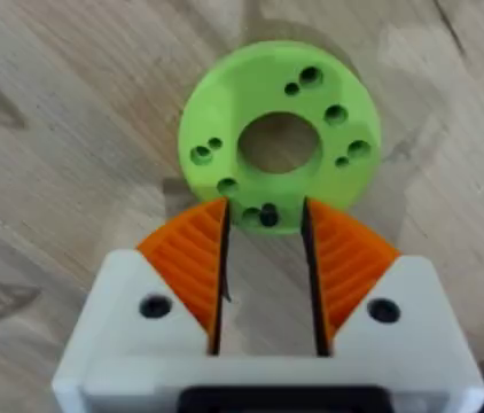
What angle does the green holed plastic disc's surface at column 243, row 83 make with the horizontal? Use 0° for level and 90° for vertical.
1 degree
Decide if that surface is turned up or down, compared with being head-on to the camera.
down
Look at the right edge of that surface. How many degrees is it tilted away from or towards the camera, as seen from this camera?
3 degrees towards
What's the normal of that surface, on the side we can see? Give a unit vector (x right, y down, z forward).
x=-0.05, y=0.51, z=-0.86
